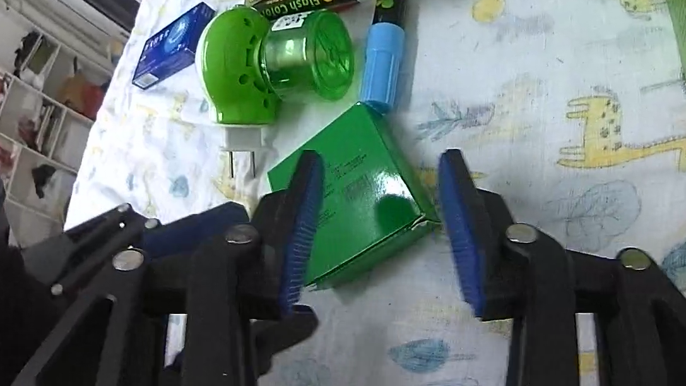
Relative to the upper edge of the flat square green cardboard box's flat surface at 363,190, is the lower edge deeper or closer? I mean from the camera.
closer

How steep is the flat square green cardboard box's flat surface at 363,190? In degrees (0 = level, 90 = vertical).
1 degree

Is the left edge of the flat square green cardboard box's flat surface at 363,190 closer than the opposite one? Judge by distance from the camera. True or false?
false

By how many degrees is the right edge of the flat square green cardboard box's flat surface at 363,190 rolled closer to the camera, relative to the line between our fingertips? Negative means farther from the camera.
29

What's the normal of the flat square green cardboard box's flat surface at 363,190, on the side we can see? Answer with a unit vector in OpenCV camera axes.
(-0.56, -0.24, -0.79)

